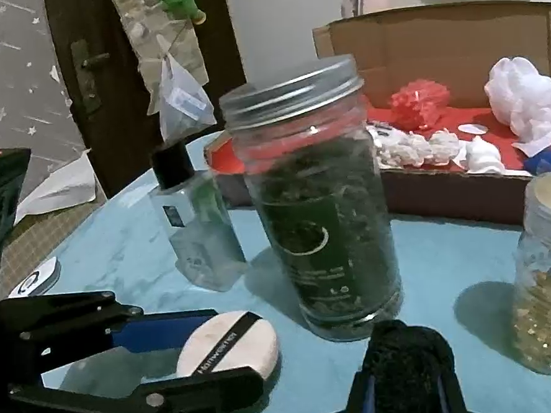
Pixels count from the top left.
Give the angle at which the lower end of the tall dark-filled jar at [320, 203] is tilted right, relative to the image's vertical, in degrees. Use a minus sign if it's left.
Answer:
17
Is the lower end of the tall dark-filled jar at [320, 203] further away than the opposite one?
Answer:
Yes
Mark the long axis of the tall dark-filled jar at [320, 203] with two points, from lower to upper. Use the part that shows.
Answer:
[363, 337] and [282, 69]
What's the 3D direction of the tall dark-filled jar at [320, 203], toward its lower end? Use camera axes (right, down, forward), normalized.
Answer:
(0.33, 0.86, 0.39)
